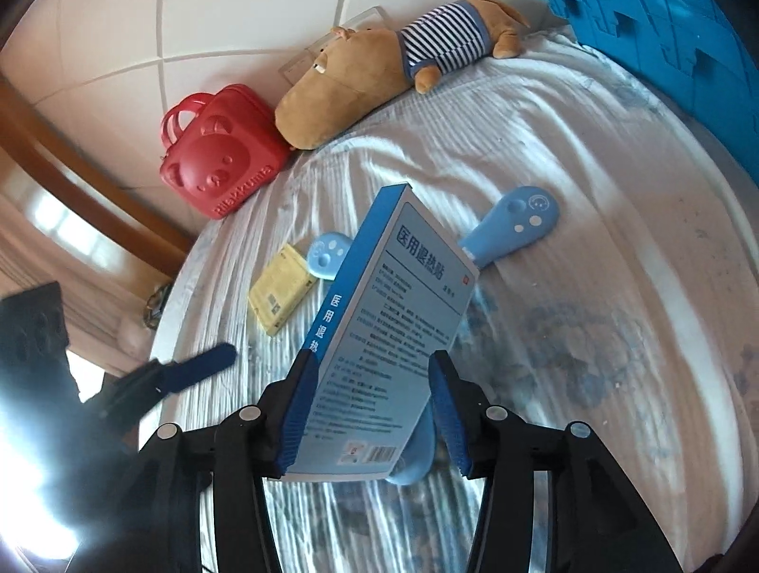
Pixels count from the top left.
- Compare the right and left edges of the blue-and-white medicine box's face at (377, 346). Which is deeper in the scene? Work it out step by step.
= Normal (right, down, forward): [0.64, 0.09, -0.76]
Result: Right
